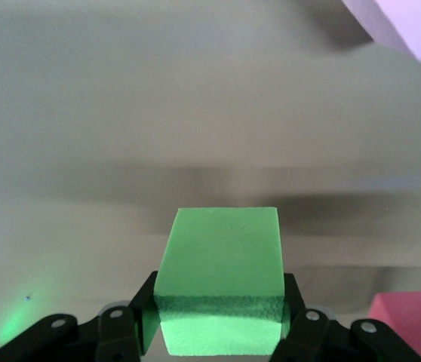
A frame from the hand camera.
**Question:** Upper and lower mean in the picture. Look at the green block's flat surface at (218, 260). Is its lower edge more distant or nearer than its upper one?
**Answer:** Nearer.

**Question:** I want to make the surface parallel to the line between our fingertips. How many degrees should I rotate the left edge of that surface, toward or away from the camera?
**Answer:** 0°.

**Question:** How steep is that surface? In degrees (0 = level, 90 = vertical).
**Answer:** 88°.

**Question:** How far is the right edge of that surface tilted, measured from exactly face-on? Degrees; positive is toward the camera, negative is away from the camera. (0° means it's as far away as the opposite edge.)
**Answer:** 5

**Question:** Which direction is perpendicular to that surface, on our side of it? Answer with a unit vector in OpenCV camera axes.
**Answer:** [-0.08, -0.80, -0.59]

